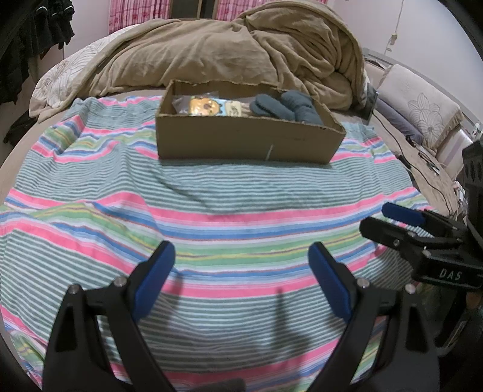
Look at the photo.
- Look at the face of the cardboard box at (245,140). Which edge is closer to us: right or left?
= left
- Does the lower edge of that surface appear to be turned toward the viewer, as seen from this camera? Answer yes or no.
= no
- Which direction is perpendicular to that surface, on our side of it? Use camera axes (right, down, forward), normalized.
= x=0.14, y=0.84, z=-0.53
